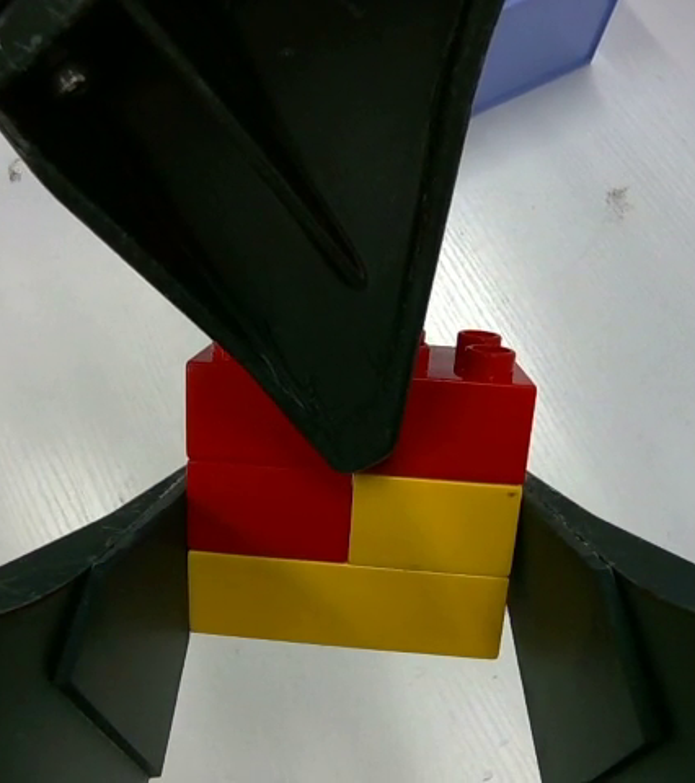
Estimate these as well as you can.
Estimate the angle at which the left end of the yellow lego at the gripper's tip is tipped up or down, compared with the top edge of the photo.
5° up
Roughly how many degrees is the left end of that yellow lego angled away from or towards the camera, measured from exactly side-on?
0°
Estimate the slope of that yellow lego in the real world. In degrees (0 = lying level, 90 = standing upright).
3°
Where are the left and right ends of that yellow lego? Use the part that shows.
(184,592) and (506,622)
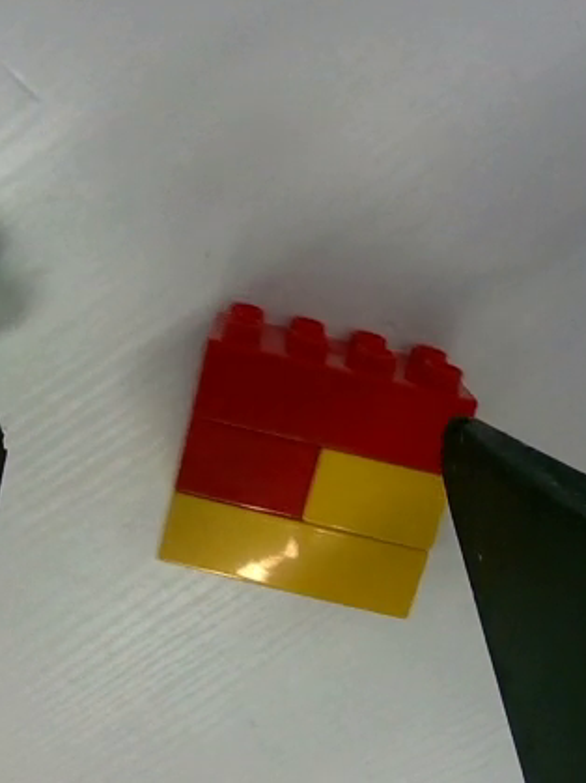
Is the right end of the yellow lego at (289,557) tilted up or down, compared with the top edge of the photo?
down
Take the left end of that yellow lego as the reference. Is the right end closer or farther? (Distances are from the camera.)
farther
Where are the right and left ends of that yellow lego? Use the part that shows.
(420,593) and (166,523)
